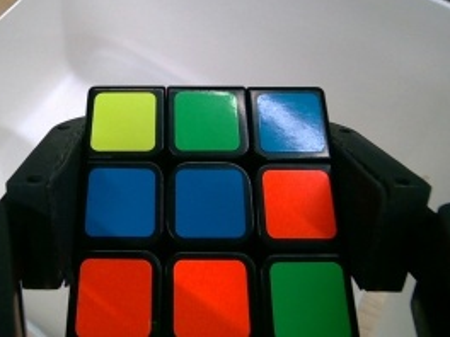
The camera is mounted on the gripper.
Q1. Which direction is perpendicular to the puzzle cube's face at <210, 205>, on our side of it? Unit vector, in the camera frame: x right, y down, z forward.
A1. [0.13, -0.30, -0.94]

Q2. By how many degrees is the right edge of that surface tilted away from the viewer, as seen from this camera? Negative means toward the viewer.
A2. 5

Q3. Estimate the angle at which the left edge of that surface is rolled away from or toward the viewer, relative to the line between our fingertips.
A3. 1 degree away

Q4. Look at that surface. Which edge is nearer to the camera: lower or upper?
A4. Lower

